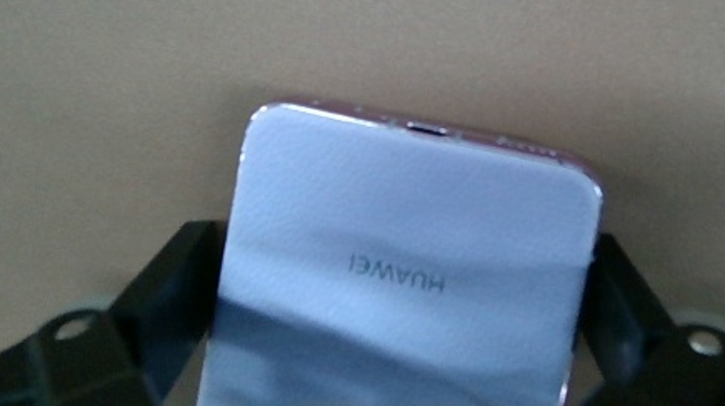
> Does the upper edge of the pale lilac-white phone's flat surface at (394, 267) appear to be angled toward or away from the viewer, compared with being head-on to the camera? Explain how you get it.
Normal (right, down, forward): x=-0.19, y=0.28, z=-0.94
Result: Toward.
